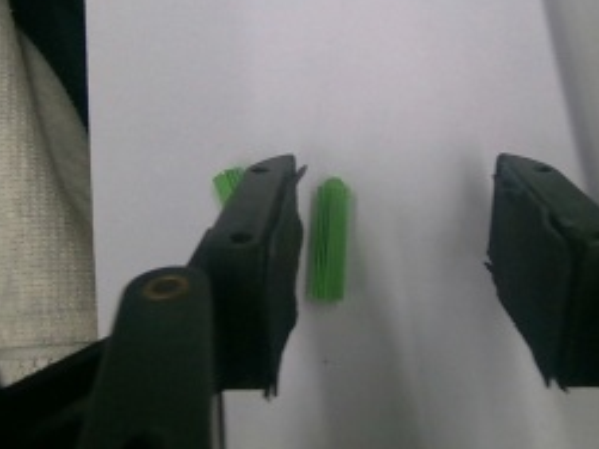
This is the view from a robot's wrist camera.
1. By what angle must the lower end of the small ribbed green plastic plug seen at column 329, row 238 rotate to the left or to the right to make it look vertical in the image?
Turn it 4° right
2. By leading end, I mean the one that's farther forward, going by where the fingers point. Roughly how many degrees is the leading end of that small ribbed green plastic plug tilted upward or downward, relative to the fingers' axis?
65° up
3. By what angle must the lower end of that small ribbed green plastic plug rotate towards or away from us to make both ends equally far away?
Turn it 2° towards us
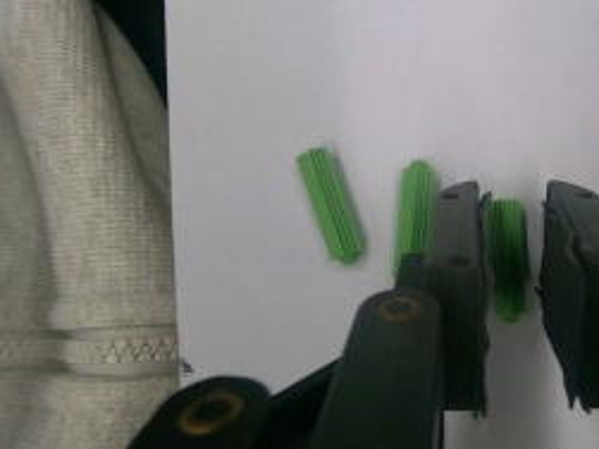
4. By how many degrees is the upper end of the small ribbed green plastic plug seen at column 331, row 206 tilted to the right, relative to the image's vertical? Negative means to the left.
-20
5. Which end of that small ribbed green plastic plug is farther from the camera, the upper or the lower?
Upper
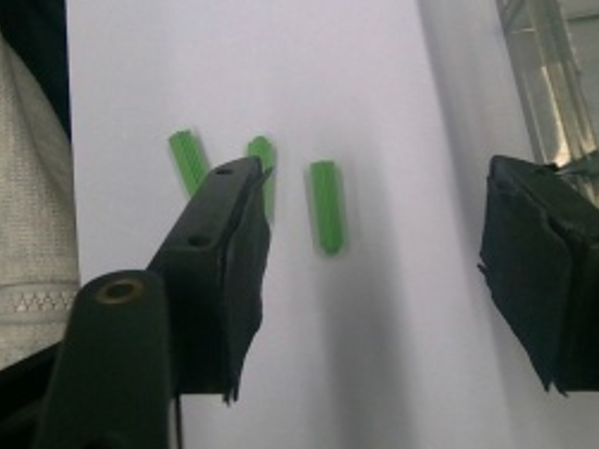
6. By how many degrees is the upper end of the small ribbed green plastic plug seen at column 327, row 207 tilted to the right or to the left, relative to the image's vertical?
7° left
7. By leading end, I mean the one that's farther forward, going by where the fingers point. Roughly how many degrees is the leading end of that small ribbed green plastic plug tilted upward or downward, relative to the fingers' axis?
67° up
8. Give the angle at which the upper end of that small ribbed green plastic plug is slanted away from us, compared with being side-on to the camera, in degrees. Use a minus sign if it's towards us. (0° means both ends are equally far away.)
0
